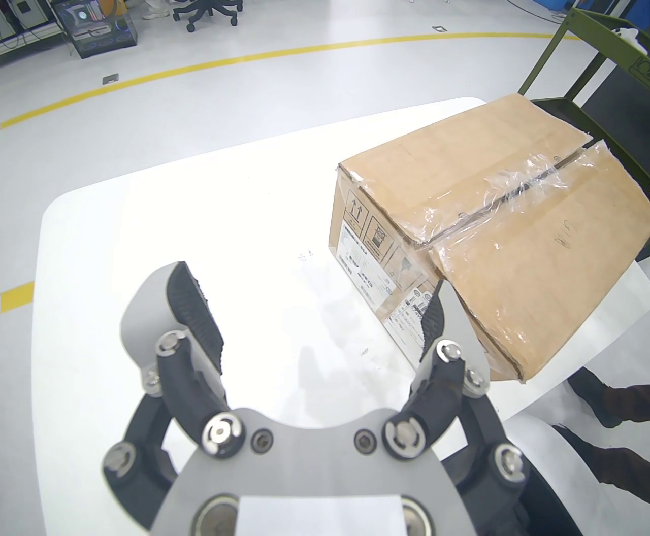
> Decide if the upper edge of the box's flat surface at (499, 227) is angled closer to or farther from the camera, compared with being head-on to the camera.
farther
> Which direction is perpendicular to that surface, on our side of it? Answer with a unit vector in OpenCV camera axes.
[0.05, -0.43, -0.90]
